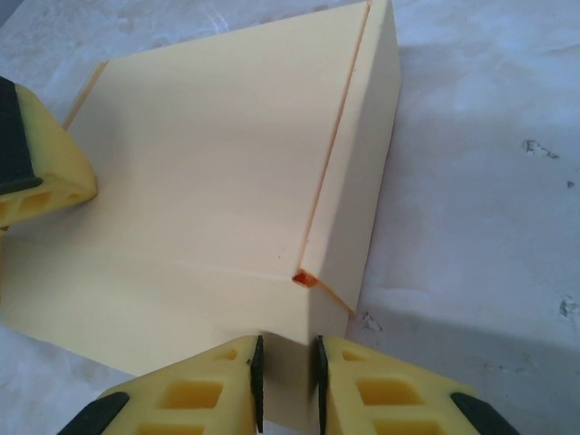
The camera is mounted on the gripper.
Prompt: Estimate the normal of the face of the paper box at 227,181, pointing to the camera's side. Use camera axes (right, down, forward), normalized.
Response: [-0.38, -0.39, -0.84]

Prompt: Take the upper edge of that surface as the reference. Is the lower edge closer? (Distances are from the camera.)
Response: Yes.

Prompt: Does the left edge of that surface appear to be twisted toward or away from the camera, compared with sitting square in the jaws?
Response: Away.

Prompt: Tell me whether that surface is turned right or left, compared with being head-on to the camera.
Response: Left.

